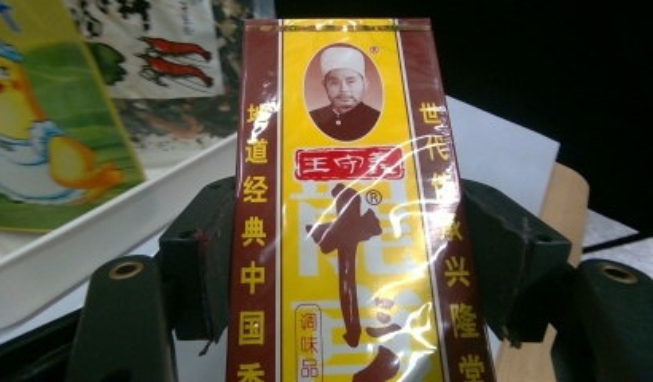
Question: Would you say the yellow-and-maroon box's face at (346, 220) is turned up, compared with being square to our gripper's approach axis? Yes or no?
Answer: yes

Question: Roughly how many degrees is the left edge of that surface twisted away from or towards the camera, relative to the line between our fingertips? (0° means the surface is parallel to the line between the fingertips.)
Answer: 1 degree towards

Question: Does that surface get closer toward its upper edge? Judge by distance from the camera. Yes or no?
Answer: no

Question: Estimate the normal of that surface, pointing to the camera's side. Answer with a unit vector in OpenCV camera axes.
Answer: [0.05, -0.34, -0.94]

